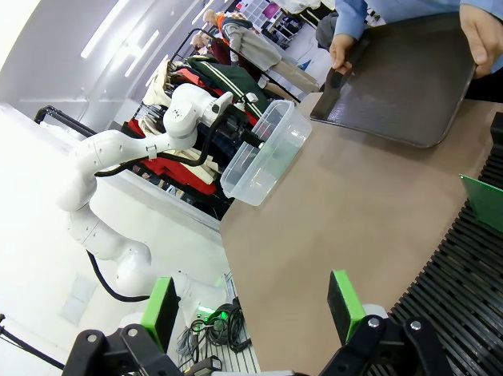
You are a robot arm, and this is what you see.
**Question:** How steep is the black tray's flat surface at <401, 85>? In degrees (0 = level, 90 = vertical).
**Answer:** 5 degrees

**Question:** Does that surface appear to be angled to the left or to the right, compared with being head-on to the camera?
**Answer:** left

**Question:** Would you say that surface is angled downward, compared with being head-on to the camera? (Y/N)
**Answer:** N

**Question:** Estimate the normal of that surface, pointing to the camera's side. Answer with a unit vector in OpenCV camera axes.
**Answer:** [-0.82, -0.44, -0.36]

